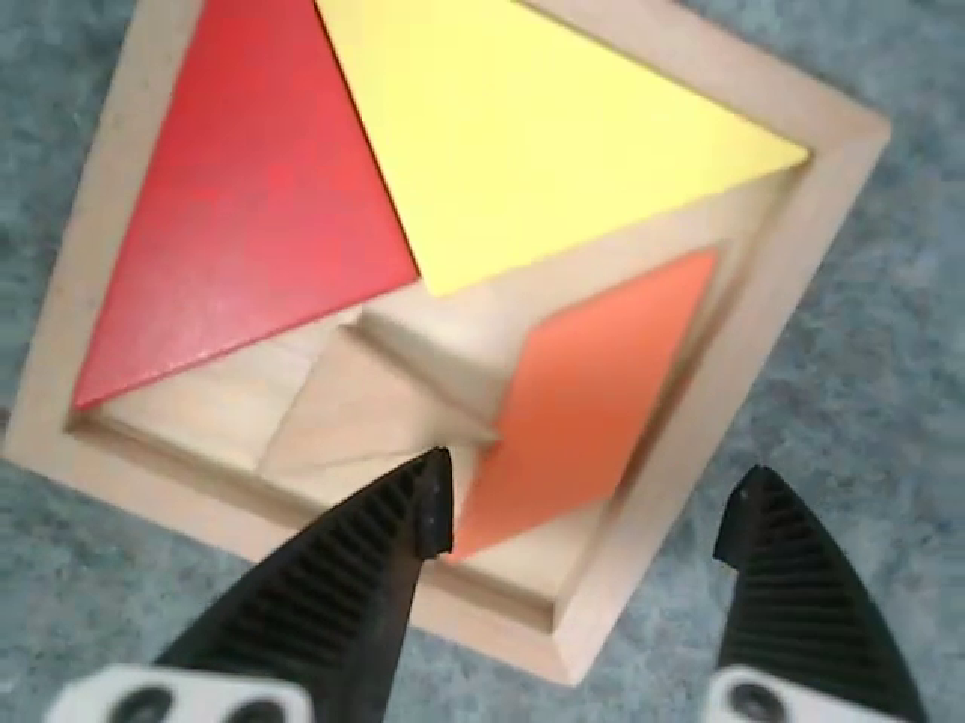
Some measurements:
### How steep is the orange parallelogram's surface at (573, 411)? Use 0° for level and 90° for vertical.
2°

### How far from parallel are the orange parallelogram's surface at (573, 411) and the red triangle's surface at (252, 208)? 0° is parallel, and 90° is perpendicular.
2°

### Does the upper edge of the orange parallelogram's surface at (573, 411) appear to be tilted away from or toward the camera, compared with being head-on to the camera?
Toward the camera

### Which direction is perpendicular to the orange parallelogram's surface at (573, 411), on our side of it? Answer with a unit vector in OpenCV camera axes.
x=-0.02, y=0.25, z=-0.97

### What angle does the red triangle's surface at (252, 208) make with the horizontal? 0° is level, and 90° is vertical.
1°

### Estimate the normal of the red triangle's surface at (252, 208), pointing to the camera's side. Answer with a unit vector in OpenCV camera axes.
x=-0.02, y=0.22, z=-0.98

